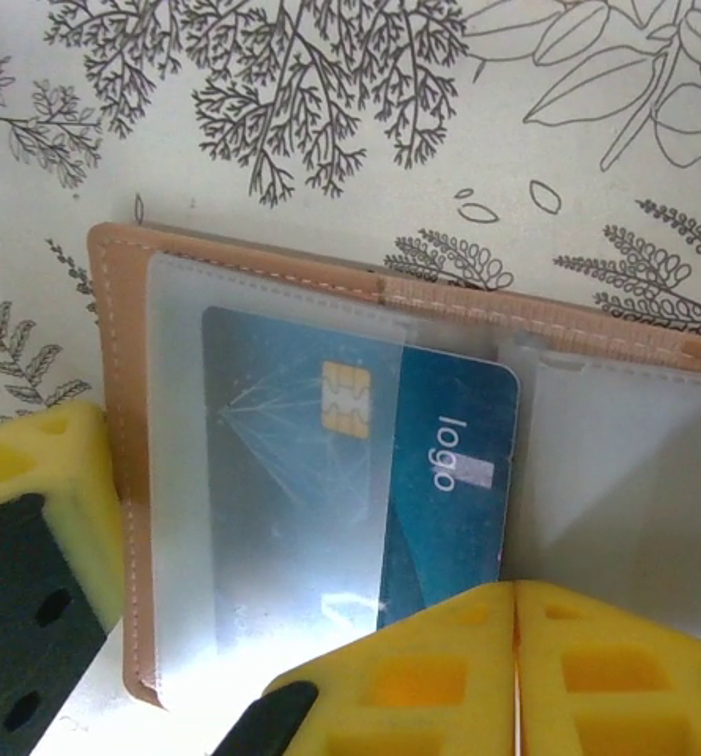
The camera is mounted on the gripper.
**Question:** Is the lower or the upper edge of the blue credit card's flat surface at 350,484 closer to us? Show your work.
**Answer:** Normal (right, down, forward): (-0.54, 0.23, -0.81)
Result: Upper.

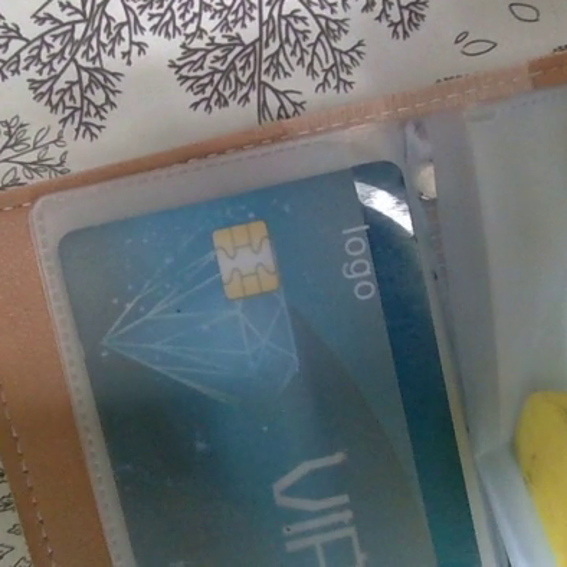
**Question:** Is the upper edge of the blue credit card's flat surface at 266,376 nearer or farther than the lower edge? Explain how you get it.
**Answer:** Normal (right, down, forward): (0.14, 0.15, -0.98)
Result: Nearer.

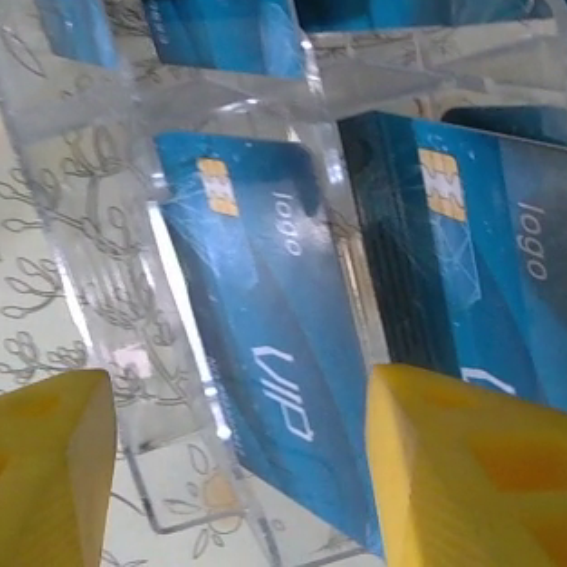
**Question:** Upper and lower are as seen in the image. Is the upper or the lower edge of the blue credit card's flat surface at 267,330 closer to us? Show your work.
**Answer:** Normal (right, down, forward): (-0.67, 0.48, -0.57)
Result: Upper.

